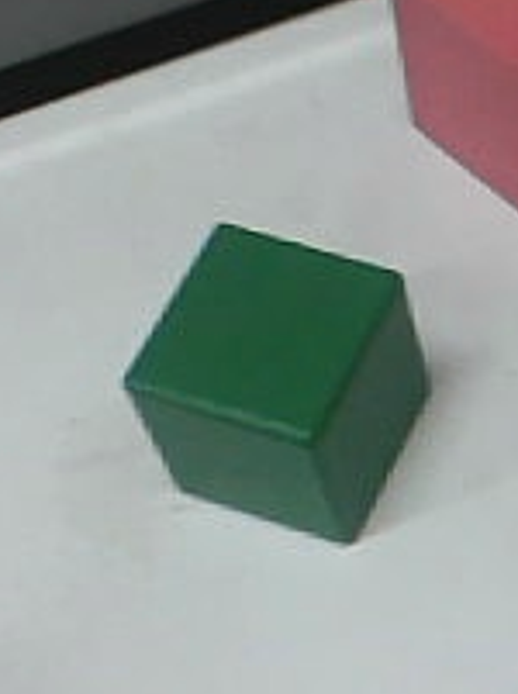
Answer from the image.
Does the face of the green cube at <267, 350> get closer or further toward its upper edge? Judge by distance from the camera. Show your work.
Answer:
Normal (right, down, forward): [-0.22, -0.53, -0.82]
Result: further
